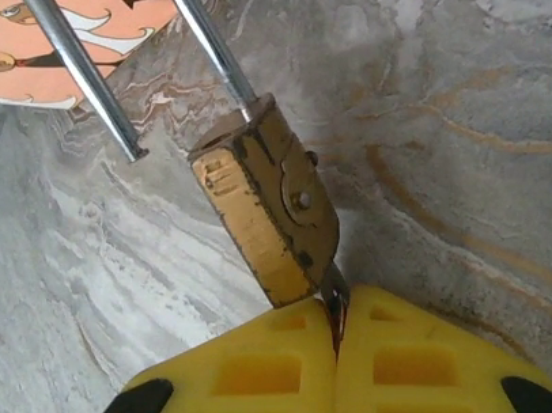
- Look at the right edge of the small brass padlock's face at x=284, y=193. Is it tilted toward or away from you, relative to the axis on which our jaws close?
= Away.
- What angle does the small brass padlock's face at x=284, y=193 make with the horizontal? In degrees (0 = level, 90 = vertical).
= 79°.
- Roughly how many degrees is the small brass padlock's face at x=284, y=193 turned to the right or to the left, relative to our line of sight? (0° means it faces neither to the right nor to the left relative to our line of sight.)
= Right by 54°.
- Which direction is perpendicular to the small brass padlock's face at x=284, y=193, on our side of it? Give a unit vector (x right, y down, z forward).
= [0.78, -0.25, -0.58]
